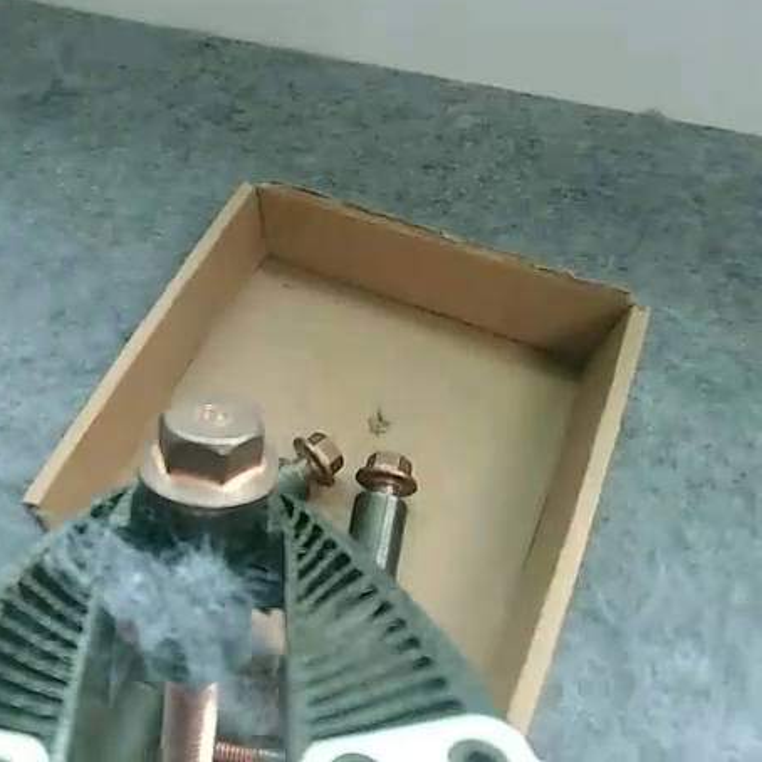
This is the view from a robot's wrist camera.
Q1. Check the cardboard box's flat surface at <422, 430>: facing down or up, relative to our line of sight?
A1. up

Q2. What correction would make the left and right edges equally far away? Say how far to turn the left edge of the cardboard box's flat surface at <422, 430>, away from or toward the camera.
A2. turn it away from the camera by 10°

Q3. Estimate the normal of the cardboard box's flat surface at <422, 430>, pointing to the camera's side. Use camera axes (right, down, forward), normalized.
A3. (0.10, -0.55, -0.83)

